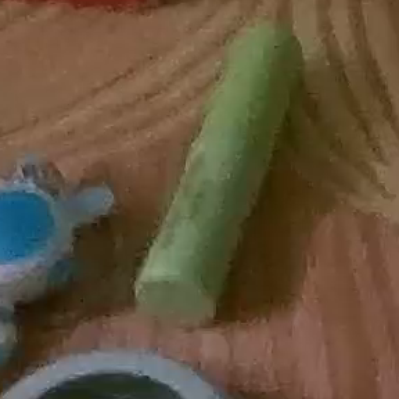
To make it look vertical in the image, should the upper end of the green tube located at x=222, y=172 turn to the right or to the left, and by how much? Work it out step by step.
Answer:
Ends: upper x=278, y=22; lower x=164, y=320
Result: Turn it to the left by 21°
